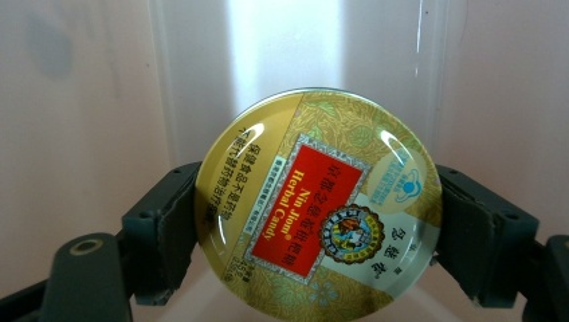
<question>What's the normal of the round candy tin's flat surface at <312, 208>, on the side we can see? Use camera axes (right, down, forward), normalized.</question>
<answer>(-0.06, 0.20, -0.98)</answer>
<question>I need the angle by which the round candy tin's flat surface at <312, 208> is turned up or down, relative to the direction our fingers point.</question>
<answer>up by 6°</answer>
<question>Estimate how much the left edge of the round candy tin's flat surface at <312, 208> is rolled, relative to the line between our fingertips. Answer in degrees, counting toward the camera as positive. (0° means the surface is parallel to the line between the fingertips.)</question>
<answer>-4</answer>
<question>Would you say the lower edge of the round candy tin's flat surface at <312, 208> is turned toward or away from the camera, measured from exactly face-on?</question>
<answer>away from the camera</answer>
